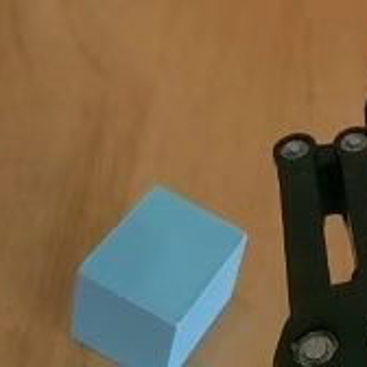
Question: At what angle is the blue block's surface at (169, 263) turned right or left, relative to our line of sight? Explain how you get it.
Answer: Normal (right, down, forward): (0.07, -0.59, -0.81)
Result: Right by 4°.

